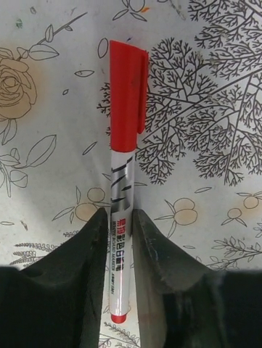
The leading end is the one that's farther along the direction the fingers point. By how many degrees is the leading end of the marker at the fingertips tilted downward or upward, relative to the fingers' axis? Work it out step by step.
Ends: upper x=129, y=41; lower x=117, y=323
Axis, lower to upper (right, down, forward): (0.05, -0.91, -0.41)
Fingers: (-0.02, -0.76, 0.65)
Result: Up by 65°

